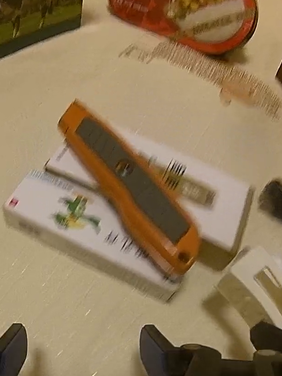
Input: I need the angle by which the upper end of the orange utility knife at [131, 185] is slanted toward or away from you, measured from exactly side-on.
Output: 26° away from me.
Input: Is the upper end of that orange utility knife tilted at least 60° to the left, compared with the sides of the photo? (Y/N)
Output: N
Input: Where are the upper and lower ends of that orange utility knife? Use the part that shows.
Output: [68, 105] and [190, 268]
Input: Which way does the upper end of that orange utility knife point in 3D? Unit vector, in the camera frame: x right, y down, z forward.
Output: (-0.55, -0.74, 0.39)
